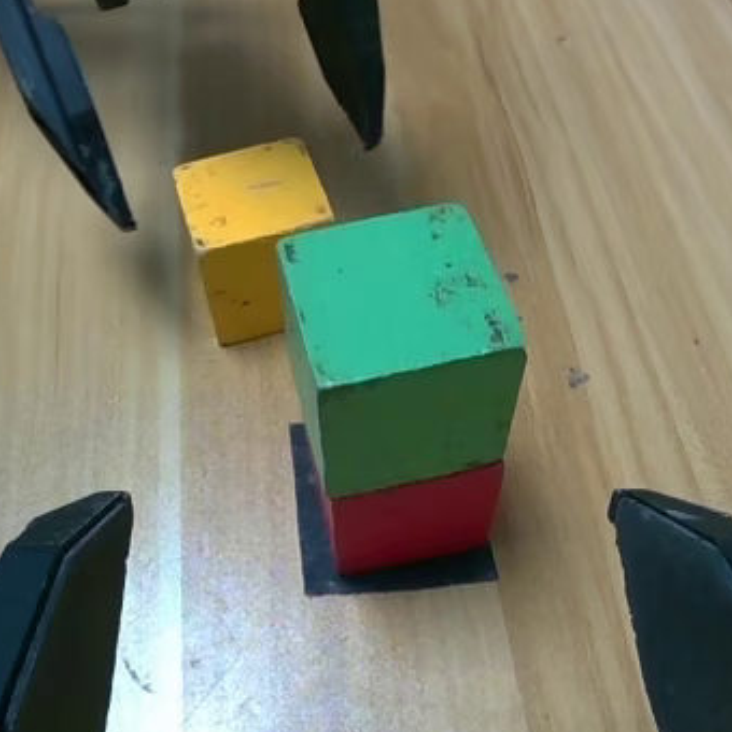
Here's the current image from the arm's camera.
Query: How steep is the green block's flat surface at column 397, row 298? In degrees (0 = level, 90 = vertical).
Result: 1°
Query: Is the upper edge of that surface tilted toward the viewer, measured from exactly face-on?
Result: no
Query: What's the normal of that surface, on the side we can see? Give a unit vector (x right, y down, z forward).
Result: (0.01, -0.61, -0.79)
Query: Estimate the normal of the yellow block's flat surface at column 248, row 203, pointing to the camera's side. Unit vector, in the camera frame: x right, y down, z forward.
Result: (0.01, -0.62, -0.78)
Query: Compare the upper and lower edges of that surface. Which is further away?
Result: upper
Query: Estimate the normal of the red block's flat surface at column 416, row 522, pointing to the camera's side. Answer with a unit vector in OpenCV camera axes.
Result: (0.24, 0.72, -0.65)
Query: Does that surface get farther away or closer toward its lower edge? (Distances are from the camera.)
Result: farther away
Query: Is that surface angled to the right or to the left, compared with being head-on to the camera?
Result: right
